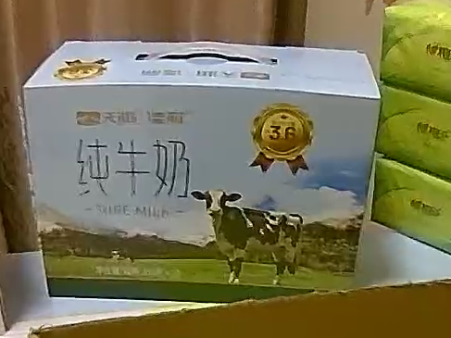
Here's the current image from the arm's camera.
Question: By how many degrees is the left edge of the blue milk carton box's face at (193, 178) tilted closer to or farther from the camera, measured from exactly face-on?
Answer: 6° farther

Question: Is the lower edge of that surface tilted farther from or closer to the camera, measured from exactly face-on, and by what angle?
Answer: 25° farther

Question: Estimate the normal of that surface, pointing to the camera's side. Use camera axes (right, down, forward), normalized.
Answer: x=-0.06, y=0.40, z=-0.91

